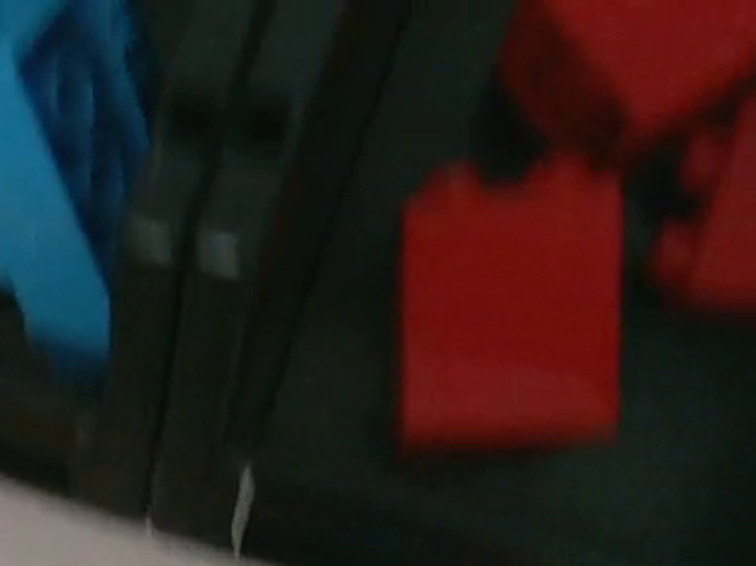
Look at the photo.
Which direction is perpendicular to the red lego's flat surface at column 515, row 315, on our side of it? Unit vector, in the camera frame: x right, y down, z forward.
[0.07, -0.28, -0.96]
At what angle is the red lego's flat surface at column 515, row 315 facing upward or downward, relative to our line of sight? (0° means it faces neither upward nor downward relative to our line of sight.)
14° upward.
